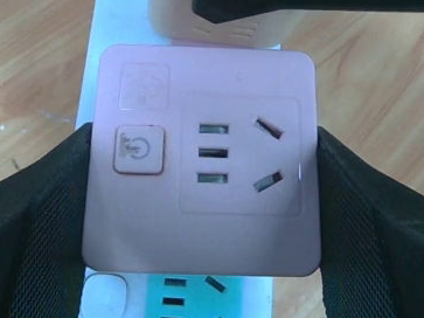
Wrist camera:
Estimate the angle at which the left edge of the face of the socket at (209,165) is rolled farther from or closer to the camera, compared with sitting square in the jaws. 3° closer
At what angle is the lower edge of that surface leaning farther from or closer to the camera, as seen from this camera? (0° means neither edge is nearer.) 6° closer
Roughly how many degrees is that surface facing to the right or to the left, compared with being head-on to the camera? 3° right
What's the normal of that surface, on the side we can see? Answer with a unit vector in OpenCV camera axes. (0.05, -0.11, -0.99)
